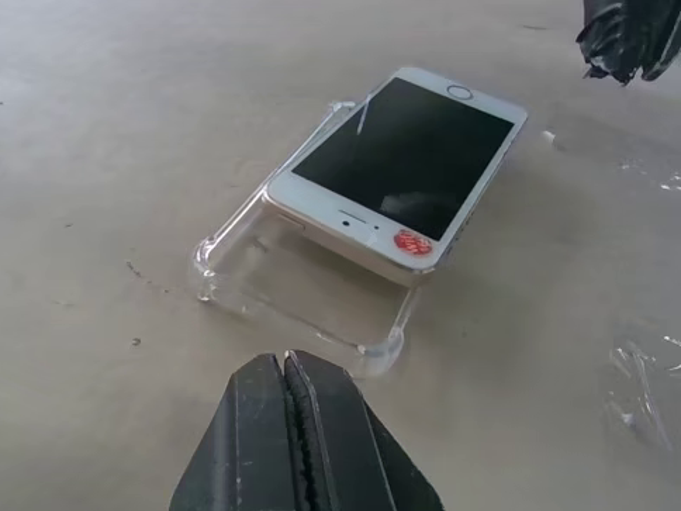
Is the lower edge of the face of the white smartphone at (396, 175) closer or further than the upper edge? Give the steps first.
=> Normal (right, down, forward): x=0.26, y=-0.70, z=-0.66
Result: closer
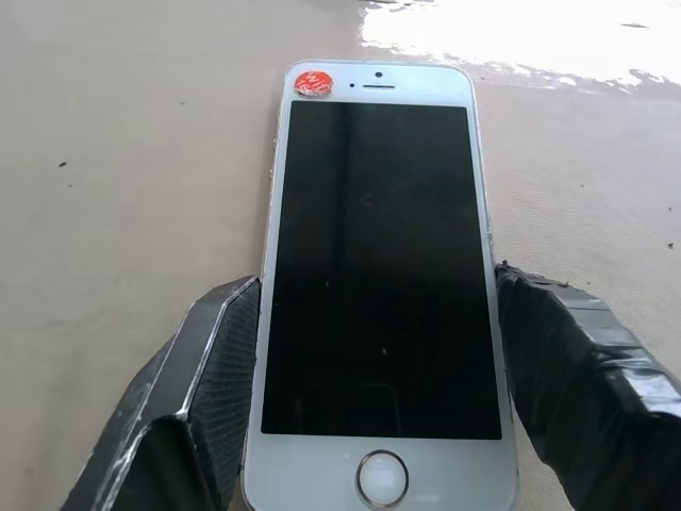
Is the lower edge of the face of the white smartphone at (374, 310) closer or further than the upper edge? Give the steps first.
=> Normal (right, down, forward): x=0.02, y=-0.41, z=-0.91
Result: closer
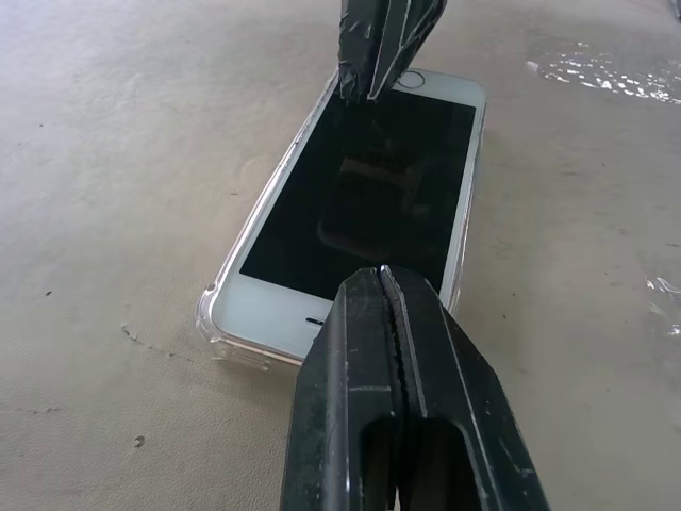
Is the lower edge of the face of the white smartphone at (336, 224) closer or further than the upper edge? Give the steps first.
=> Normal (right, down, forward): x=0.03, y=-0.55, z=-0.83
Result: closer
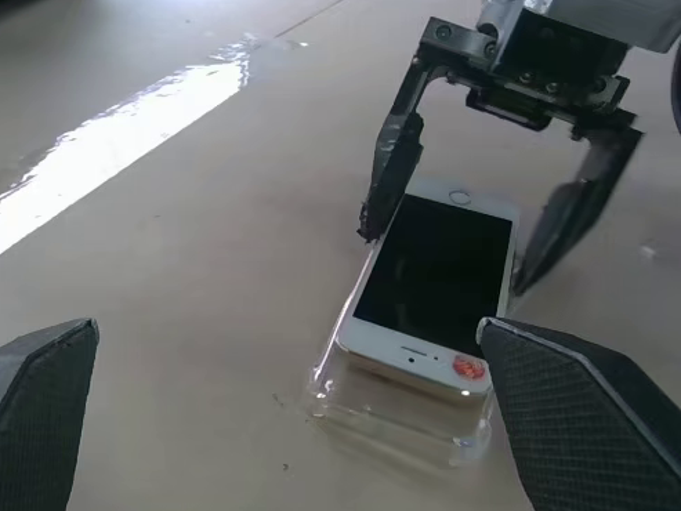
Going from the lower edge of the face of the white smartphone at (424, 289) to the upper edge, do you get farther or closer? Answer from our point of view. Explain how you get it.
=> Normal (right, down, forward): x=0.13, y=-0.74, z=-0.66
Result: farther
